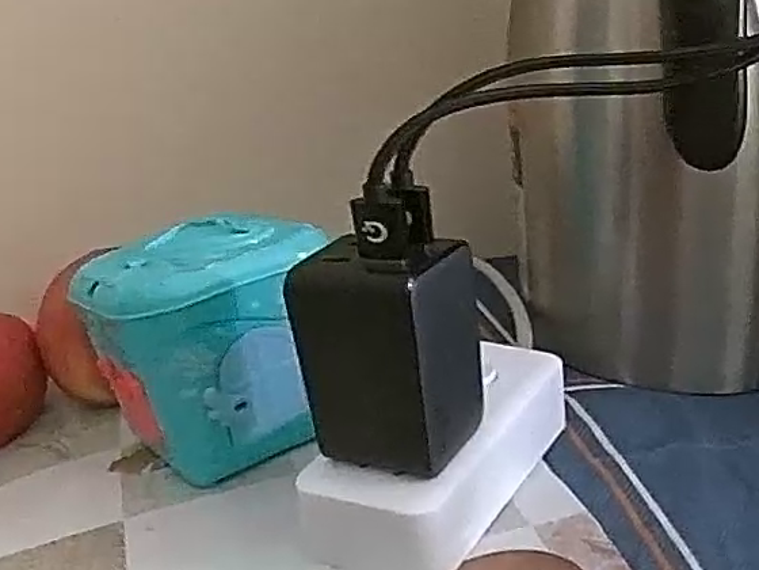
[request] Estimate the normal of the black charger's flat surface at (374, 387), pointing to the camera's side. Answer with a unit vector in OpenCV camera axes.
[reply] (-0.40, 0.38, -0.83)
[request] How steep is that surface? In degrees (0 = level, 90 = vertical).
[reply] 89 degrees
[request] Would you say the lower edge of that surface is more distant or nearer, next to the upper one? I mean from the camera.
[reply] More distant
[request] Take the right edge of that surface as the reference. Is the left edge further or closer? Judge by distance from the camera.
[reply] Further
